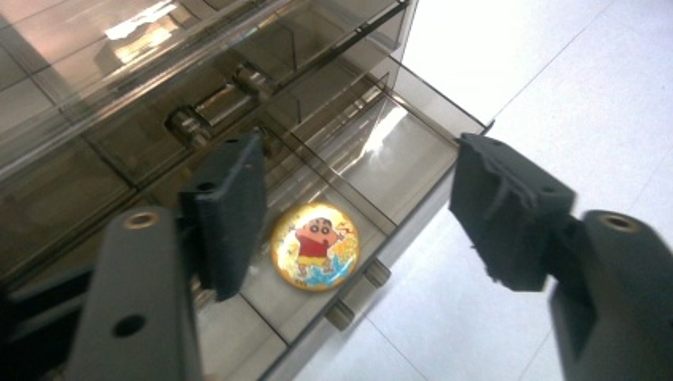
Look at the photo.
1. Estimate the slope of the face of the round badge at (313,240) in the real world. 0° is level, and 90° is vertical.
3°
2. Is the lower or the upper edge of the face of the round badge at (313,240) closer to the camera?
Lower
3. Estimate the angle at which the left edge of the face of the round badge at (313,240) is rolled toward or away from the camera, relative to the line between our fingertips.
Toward by 2°
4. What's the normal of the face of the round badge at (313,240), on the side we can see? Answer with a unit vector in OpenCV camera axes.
(0.03, -0.46, -0.88)
